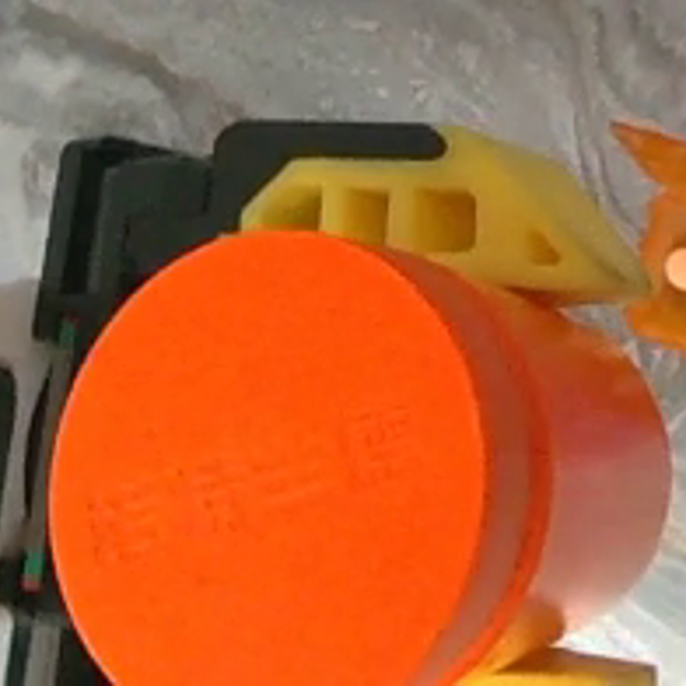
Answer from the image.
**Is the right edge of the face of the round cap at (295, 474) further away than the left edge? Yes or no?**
no

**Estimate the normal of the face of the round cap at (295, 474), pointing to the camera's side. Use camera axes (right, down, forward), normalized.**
x=-0.30, y=-0.07, z=-0.95

